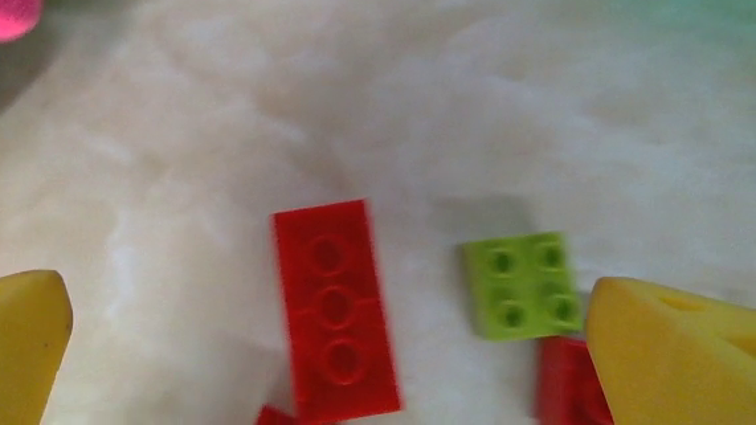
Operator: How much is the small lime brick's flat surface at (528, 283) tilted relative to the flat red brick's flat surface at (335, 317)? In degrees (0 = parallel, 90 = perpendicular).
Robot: 7 deg
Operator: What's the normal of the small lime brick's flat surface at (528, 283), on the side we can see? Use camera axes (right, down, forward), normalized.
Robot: (0.06, -0.18, -0.98)
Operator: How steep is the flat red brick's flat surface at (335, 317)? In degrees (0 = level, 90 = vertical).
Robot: 2 deg
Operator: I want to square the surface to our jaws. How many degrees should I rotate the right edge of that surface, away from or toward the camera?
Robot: Turn it 2 deg toward the camera
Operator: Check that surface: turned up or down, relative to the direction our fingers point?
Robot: Up
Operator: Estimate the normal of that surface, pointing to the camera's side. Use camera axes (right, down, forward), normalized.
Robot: (0.13, -0.09, -0.99)
